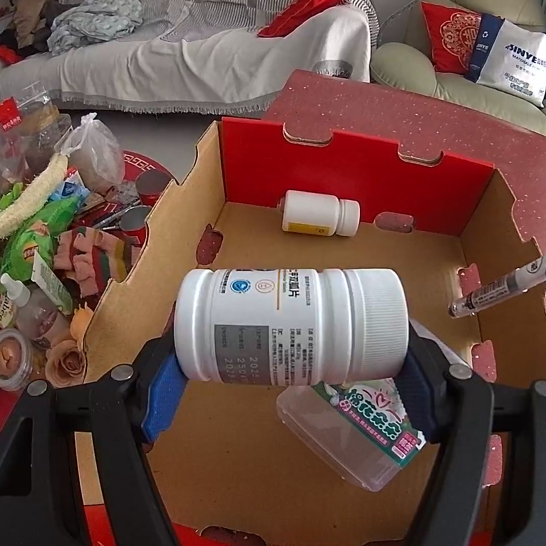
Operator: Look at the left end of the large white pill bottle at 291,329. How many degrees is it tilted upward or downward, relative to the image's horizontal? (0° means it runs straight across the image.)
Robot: Down by 2°.
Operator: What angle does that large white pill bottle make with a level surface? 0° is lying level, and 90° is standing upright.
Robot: 3°.
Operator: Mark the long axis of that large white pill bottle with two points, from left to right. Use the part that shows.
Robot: 173,329 and 408,320
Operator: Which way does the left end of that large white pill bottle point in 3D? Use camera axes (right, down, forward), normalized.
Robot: x=-1.00, y=0.03, z=0.03
